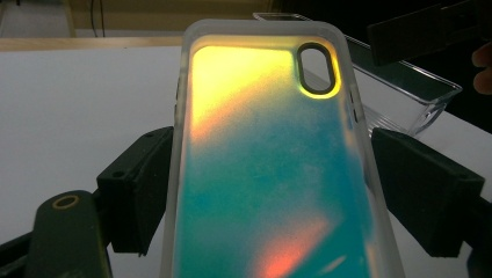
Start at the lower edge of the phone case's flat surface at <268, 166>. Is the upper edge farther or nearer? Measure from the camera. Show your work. Normal (right, down, forward): (-0.01, -0.34, -0.94)
Result: Farther.
